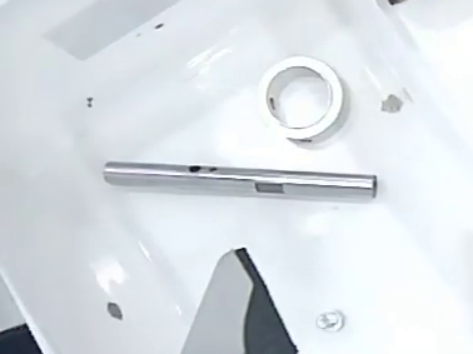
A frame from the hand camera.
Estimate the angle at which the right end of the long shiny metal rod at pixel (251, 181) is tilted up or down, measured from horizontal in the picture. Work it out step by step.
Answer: Ends: right (377, 189); left (103, 172)
Result: 4° down
